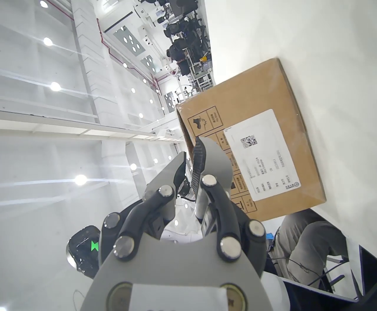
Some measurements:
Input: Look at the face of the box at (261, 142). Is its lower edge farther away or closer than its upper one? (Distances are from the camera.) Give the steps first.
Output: Normal (right, down, forward): (-0.22, 0.22, -0.95)
Result: farther away
